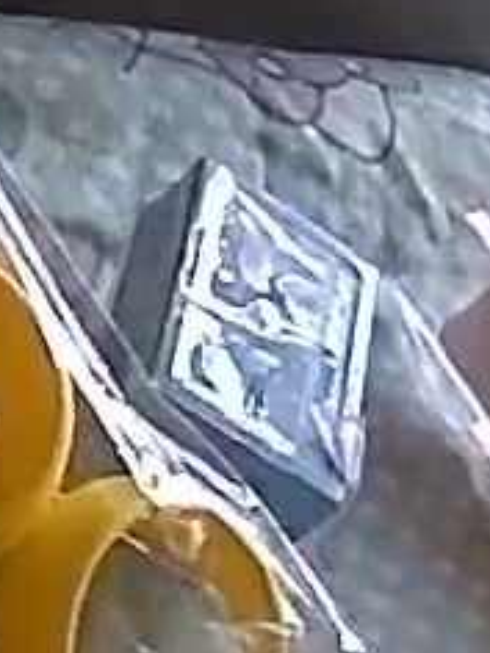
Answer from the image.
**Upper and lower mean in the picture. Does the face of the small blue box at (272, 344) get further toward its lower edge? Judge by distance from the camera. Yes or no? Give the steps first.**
Normal (right, down, forward): (0.62, -0.50, -0.61)
Result: no

